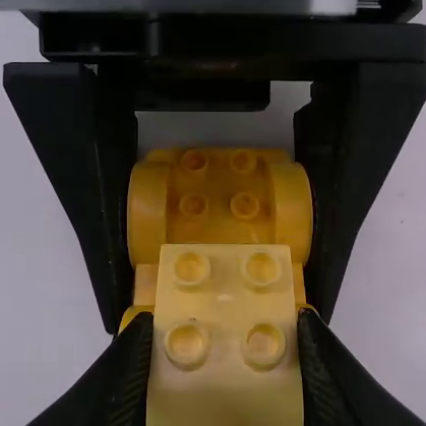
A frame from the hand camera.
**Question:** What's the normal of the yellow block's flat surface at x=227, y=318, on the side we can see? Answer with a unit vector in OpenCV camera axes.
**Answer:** x=0.02, y=-0.44, z=-0.90

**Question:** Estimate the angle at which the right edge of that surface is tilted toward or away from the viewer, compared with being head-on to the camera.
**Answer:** 3° away

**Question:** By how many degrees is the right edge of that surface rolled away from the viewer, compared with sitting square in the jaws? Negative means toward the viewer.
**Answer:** 3

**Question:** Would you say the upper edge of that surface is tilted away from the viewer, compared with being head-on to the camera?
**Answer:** yes

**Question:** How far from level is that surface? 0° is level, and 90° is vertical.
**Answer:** 4°

